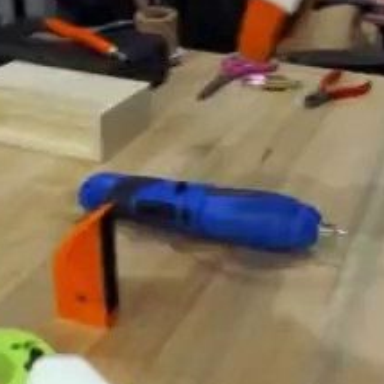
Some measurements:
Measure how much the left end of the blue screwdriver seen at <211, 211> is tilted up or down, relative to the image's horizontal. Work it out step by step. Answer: Ends: left <80, 187>; right <341, 235>
Result: Up by 10 degrees.
